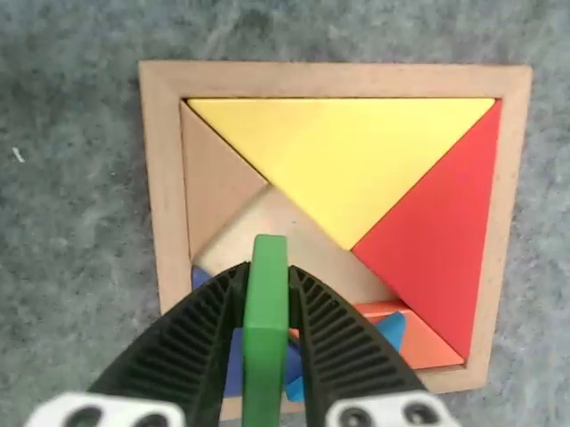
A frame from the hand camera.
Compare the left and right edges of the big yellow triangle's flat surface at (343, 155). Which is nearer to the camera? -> Left.
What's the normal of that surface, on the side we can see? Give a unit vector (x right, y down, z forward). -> [0.14, 0.24, -0.96]
